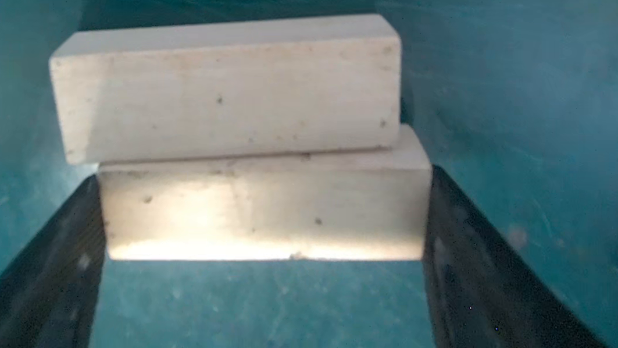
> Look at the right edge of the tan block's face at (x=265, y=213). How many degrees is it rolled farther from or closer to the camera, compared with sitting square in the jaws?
3 degrees closer
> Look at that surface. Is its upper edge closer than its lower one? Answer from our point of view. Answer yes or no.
Yes
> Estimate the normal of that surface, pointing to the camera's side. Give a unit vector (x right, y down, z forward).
[0.09, 0.60, -0.79]
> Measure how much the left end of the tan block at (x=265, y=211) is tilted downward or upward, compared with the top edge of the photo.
1 degree down
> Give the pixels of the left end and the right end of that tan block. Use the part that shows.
(x=93, y=215) and (x=441, y=207)
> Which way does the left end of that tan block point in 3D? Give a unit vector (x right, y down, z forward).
[-1.00, 0.05, -0.08]
